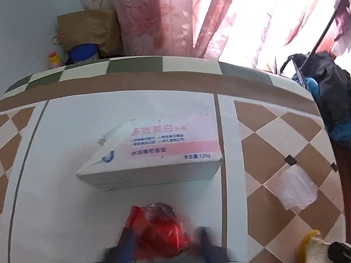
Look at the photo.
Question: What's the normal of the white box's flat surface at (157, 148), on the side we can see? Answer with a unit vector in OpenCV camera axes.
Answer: (0.03, -0.55, -0.84)

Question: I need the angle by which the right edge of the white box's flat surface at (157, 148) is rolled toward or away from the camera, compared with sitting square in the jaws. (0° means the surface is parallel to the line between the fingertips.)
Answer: 2° toward the camera

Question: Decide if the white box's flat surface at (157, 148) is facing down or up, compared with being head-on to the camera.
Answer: up

